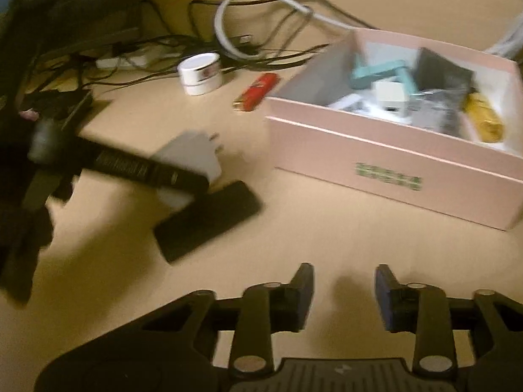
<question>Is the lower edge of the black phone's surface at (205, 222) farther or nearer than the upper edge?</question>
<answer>Nearer</answer>
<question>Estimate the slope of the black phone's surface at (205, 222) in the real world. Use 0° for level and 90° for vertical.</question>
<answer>1 deg</answer>
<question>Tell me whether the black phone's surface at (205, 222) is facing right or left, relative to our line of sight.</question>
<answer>Left</answer>
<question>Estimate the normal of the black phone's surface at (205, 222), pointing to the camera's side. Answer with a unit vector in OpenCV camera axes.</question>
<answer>(-0.18, -0.66, -0.73)</answer>
